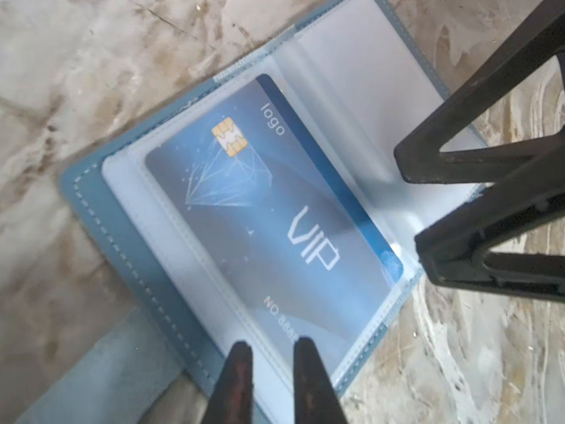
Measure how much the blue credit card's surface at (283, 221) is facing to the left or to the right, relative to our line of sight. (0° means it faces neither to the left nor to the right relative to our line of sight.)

25 deg right

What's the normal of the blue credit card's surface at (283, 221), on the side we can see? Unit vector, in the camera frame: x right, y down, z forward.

(0.42, -0.16, -0.89)

